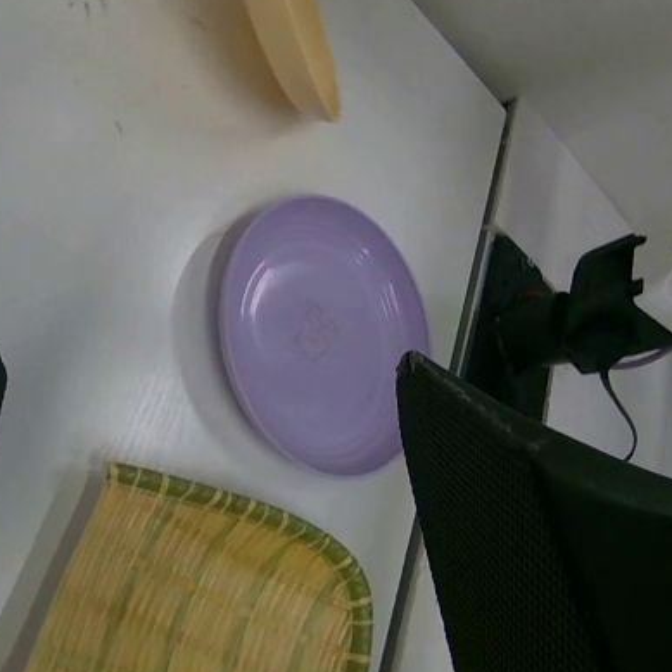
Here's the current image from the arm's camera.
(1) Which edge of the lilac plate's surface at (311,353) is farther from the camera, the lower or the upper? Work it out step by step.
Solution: Normal (right, down, forward): x=0.71, y=-0.16, z=-0.69
Result: the upper edge
